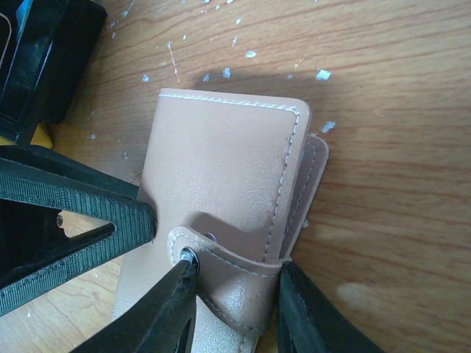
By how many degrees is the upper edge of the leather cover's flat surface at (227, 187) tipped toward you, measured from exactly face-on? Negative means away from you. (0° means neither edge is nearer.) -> -3
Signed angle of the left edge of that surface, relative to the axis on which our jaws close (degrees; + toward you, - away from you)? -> -36
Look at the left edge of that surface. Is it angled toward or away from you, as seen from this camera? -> Away from me.
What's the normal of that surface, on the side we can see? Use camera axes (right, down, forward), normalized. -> x=-0.61, y=-0.07, z=-0.79
